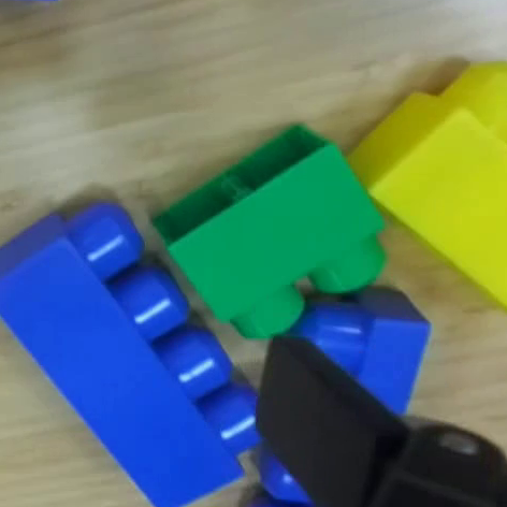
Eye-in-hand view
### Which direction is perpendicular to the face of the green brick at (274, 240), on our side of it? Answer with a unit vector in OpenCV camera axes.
(0.24, 0.37, -0.90)

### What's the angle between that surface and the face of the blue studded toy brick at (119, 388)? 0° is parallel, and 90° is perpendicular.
1°.

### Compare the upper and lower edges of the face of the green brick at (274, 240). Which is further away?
Lower.

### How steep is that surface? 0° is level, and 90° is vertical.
3°.

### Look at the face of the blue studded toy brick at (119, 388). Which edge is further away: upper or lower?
Lower.

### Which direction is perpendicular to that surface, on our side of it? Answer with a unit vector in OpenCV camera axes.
(0.23, 0.38, -0.90)

